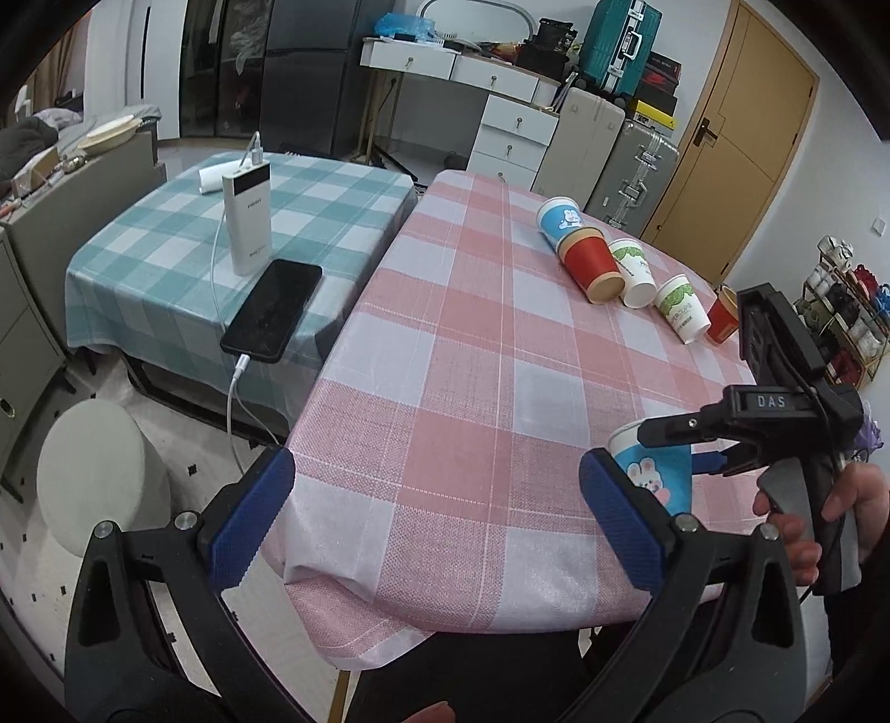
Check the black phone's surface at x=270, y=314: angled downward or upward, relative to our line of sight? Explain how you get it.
Normal (right, down, forward): [0.26, -0.60, -0.76]
Result: up
